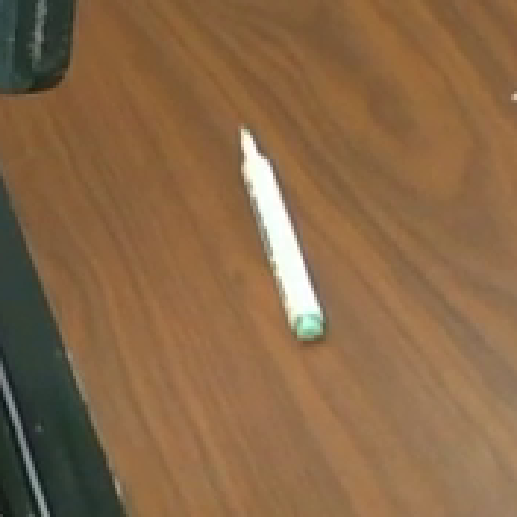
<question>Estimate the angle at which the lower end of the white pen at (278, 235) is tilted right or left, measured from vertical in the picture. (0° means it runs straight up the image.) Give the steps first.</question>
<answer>Ends: lower (312, 340); upper (243, 130)
Result: Right by 18°.</answer>
